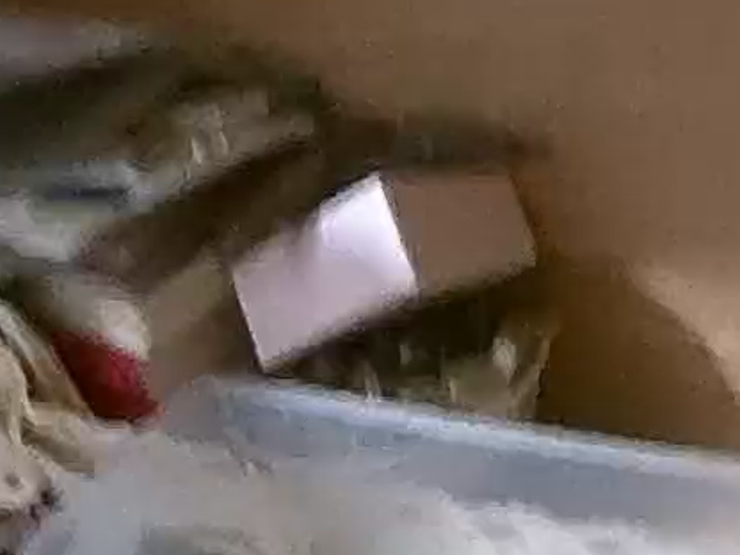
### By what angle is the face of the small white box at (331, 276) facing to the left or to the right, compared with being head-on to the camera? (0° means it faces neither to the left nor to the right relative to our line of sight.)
To the left by 39°.

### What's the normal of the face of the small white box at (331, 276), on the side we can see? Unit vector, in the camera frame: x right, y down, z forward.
(-0.59, 0.21, -0.78)

